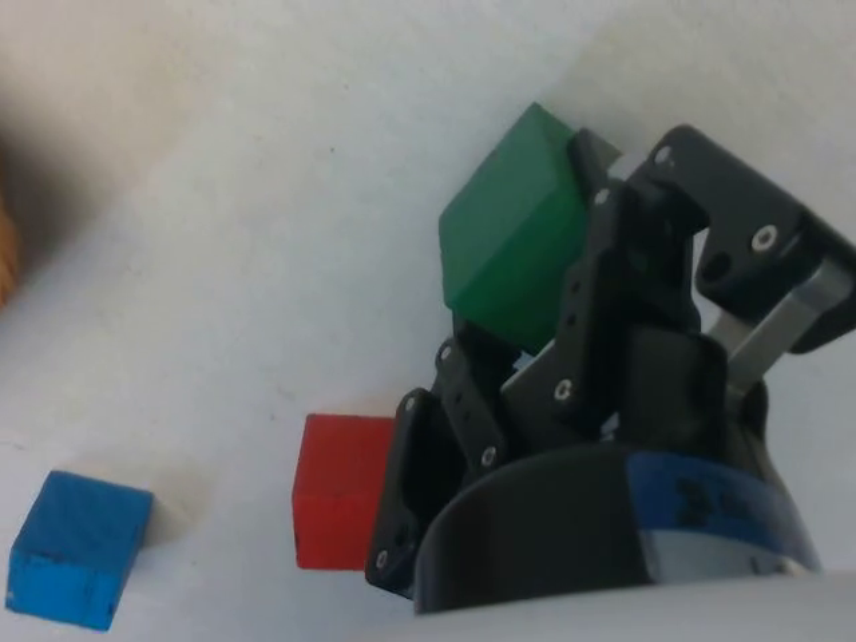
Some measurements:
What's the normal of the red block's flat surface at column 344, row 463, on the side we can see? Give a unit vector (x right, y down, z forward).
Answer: (0.05, -0.80, -0.60)
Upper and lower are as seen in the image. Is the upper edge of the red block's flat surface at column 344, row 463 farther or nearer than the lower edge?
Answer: farther
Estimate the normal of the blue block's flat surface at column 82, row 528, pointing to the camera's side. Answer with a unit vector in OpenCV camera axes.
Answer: (0.34, -0.73, -0.59)
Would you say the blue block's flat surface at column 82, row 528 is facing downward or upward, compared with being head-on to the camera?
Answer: upward
